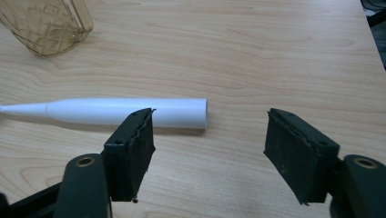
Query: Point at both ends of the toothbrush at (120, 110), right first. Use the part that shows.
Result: (207, 111) and (0, 110)
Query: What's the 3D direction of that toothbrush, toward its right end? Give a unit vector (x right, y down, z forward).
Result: x=0.99, y=0.00, z=-0.14
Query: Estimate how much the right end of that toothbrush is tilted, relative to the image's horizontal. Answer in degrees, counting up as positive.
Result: 0
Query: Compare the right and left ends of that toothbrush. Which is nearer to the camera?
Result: right
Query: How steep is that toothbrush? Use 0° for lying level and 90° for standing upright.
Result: 1 degree
